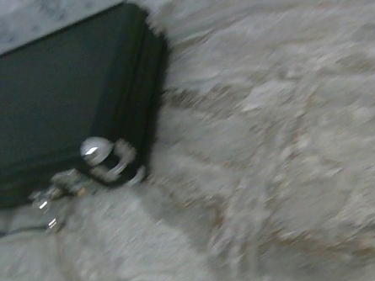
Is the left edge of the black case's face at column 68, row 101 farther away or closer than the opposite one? farther away
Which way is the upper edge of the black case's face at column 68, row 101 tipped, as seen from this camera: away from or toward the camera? away from the camera
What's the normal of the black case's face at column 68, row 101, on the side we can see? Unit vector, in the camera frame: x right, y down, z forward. (-0.53, -0.53, -0.66)
